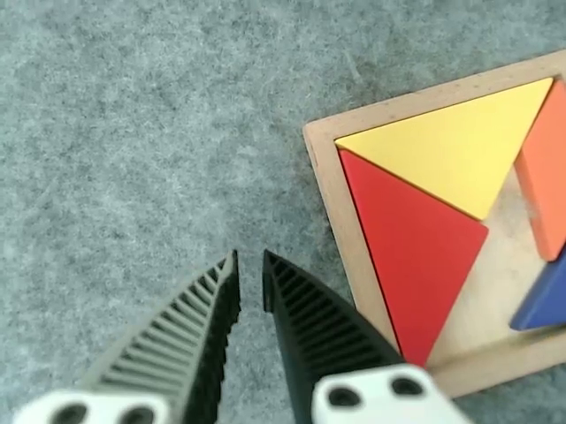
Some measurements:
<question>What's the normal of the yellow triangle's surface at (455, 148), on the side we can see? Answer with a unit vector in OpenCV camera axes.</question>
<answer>(0.01, -0.13, -0.99)</answer>
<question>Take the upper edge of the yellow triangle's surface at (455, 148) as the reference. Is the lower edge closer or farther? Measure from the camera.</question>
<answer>Closer</answer>
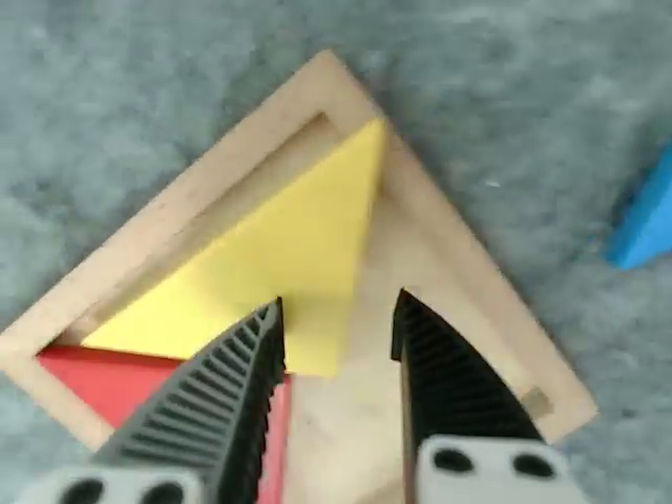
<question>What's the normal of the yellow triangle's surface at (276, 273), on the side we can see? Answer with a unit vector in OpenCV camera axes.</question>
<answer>(-0.01, 0.37, -0.93)</answer>
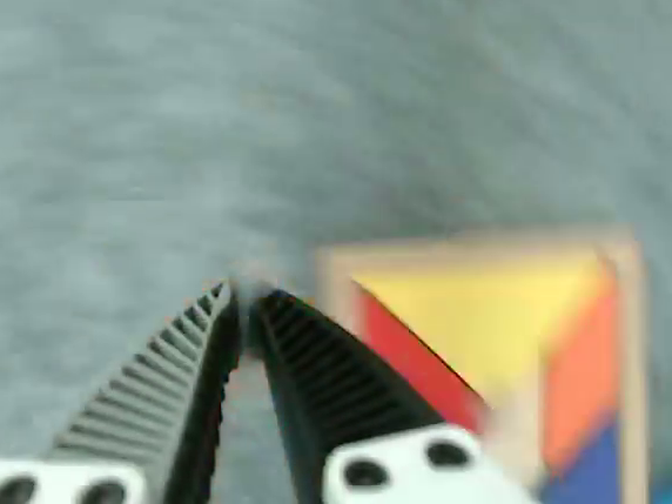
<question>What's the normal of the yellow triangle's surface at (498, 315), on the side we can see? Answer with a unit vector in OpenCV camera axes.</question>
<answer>(0.21, 0.06, -0.98)</answer>
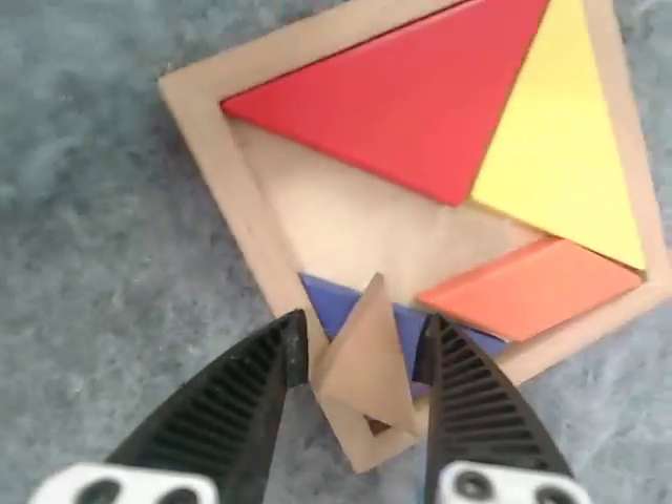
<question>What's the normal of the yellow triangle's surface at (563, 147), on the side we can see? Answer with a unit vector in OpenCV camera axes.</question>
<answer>(0.25, 0.17, -0.95)</answer>
